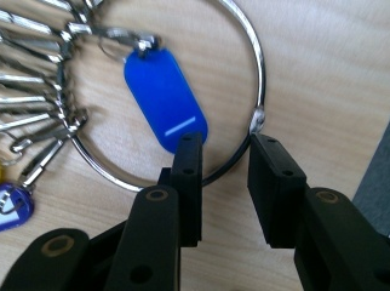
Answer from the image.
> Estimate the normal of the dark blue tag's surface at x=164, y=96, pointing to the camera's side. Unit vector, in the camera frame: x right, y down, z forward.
[-0.01, 0.22, -0.98]
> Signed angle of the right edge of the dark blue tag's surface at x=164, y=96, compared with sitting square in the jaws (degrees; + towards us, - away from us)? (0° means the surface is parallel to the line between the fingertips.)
-1
